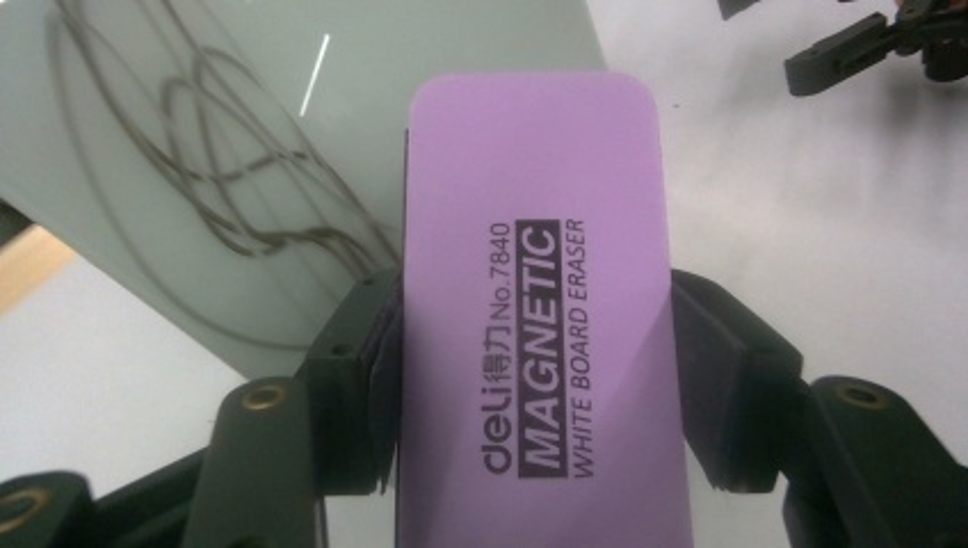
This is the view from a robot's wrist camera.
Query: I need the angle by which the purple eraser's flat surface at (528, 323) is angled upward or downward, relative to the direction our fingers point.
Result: Upward by 27 deg.
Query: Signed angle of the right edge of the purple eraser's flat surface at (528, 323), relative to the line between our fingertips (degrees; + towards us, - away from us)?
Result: 0
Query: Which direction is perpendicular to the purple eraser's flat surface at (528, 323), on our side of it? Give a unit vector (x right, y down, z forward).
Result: (0.01, -0.16, -0.99)
